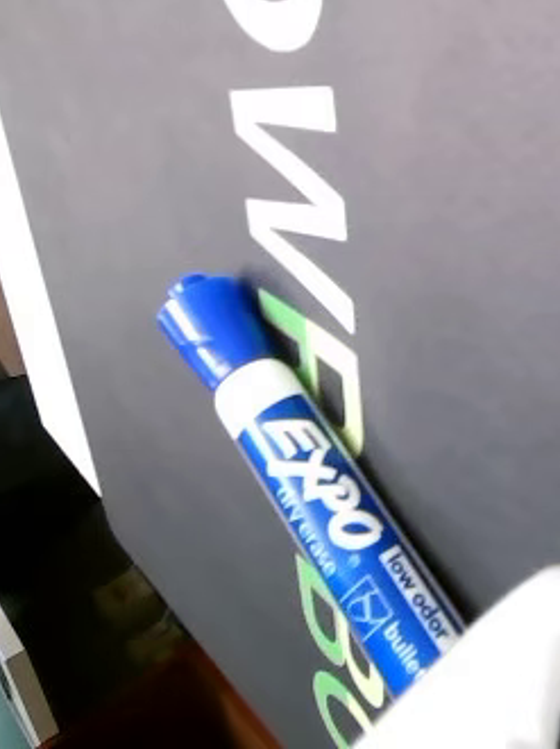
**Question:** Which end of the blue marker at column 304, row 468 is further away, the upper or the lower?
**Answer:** upper

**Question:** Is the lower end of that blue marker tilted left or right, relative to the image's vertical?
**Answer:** right

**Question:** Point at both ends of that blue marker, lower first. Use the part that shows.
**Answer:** column 427, row 670 and column 187, row 276

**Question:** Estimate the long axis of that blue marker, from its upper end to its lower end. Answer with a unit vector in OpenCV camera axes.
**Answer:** (0.49, 0.79, -0.38)

